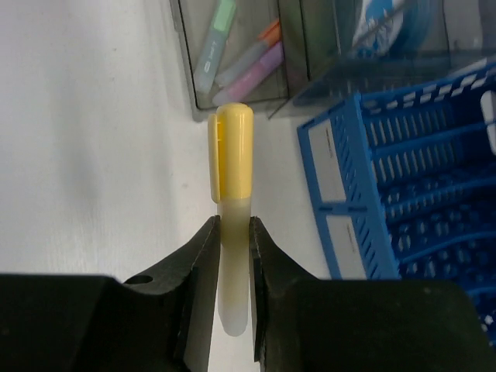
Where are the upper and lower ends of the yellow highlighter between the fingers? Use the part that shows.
(229, 104) and (236, 335)

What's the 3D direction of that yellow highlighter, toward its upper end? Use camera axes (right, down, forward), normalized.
[-0.02, -0.97, -0.26]

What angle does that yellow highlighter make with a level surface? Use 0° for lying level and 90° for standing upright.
18°.

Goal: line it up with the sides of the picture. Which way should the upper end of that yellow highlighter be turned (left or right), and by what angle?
Turn it 2° right.

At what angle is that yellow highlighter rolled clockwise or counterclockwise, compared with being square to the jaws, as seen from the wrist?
2° counterclockwise.

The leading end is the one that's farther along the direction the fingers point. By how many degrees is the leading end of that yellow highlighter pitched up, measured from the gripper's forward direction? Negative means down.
55

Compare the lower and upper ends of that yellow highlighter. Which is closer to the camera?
Upper.

